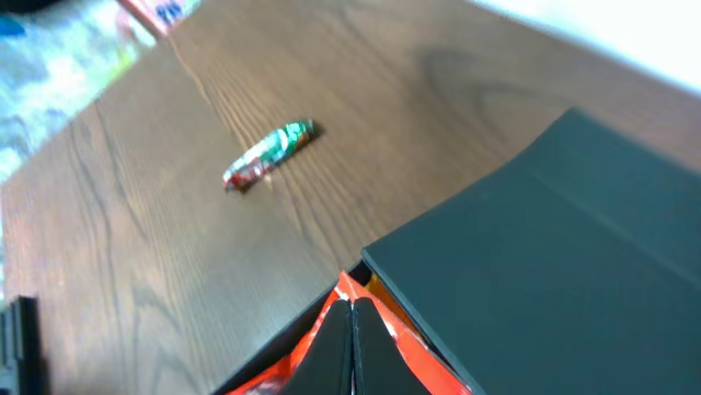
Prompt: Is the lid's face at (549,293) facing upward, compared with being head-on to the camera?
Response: yes

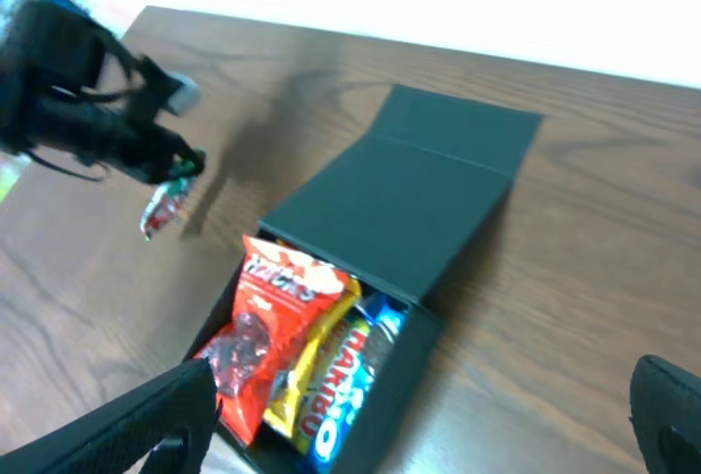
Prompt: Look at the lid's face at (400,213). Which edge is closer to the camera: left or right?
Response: right

